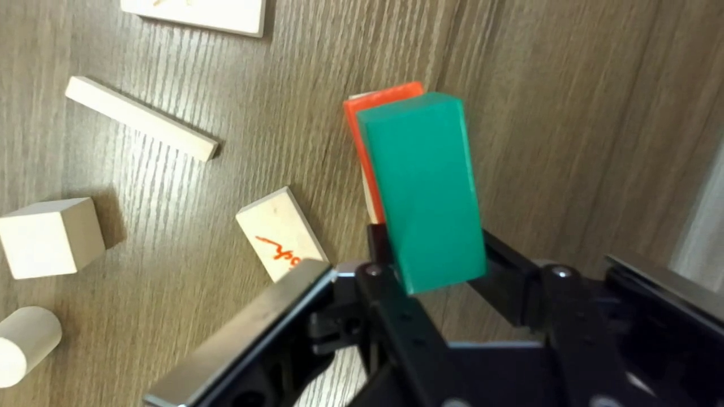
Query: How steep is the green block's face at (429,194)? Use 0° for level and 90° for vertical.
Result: 1 deg
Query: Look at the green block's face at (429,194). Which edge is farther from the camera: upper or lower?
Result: lower
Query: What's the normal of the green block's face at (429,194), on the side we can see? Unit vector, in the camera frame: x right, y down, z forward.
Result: (0.07, 0.26, -0.96)
